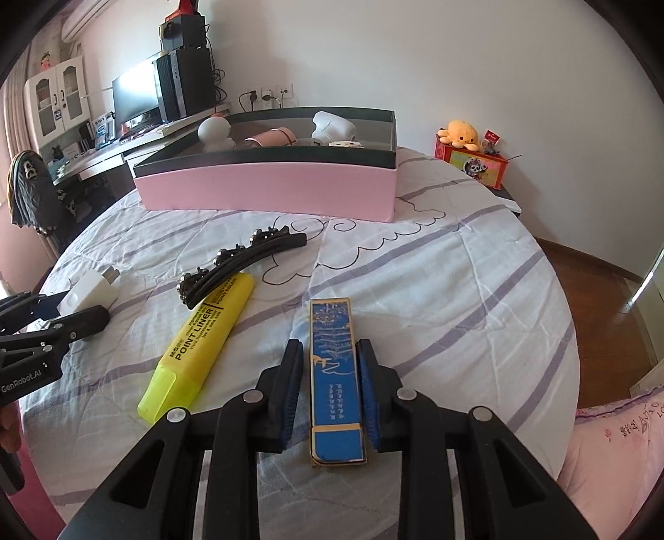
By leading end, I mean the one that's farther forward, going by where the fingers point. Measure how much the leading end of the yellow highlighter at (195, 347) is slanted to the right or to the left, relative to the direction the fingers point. right by 20 degrees
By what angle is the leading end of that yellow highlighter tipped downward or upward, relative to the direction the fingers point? up by 29 degrees
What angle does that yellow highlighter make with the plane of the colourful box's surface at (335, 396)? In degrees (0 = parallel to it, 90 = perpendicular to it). 0 degrees
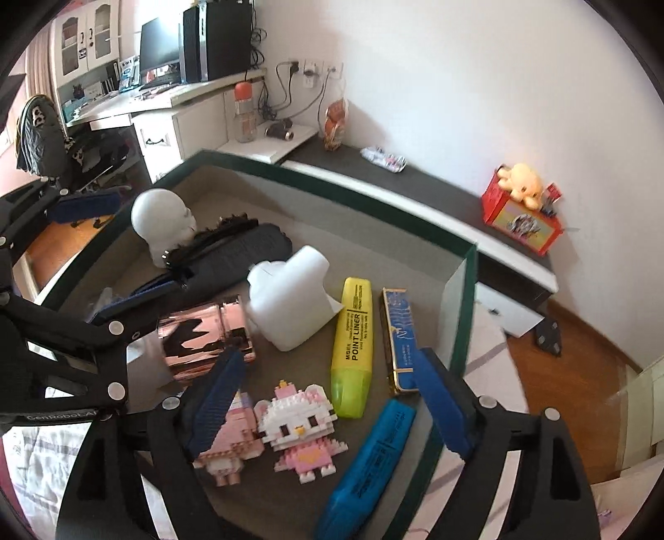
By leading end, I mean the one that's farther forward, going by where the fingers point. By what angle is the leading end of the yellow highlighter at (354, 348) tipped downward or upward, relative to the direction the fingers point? up by 38 degrees
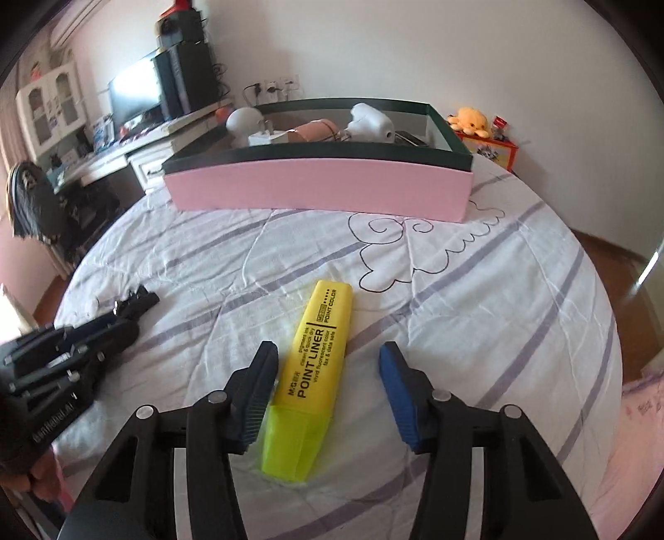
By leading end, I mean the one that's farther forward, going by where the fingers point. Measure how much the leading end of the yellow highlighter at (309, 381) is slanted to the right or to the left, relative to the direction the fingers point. right by 13 degrees
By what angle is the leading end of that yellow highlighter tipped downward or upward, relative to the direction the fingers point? up by 33 degrees
